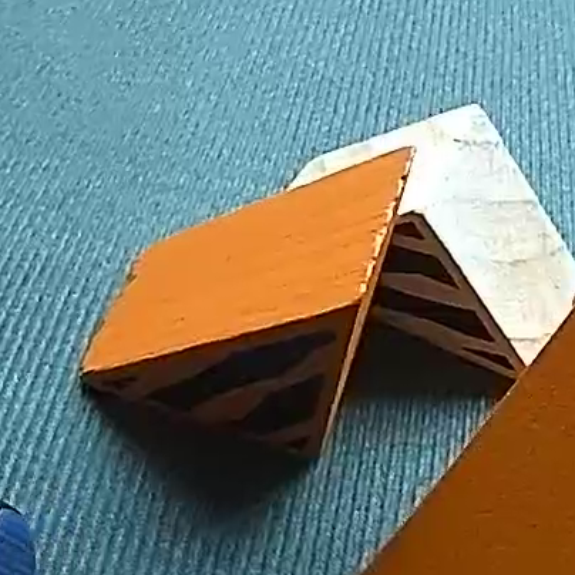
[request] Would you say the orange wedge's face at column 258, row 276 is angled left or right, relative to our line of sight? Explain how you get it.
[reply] Normal (right, down, forward): [-0.61, -0.63, -0.48]
Result: left
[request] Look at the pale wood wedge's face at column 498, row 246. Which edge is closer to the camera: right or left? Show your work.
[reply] Normal (right, down, forward): [0.68, -0.17, -0.71]
Result: the left edge
